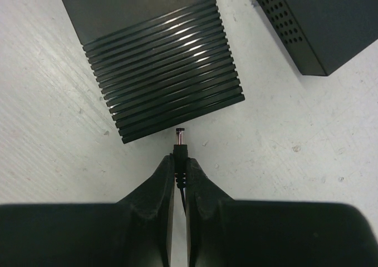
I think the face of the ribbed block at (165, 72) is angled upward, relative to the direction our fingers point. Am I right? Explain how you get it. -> Normal (right, down, forward): [0.07, 0.25, -0.97]
Fingers: [-0.01, -0.77, 0.64]
Result: Yes.
